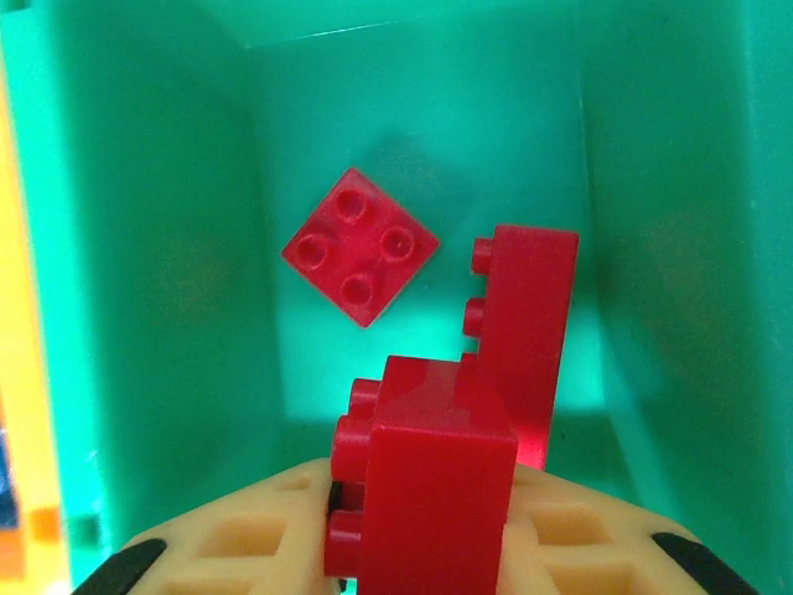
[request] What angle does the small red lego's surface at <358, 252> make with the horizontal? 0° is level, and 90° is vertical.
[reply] 3°
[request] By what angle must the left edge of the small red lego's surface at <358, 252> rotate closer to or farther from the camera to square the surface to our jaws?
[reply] turn it 5° closer to the camera
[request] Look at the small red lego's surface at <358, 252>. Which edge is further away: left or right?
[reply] left
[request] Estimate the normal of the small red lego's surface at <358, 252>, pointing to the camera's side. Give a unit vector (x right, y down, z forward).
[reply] x=-0.09, y=0.08, z=-0.99
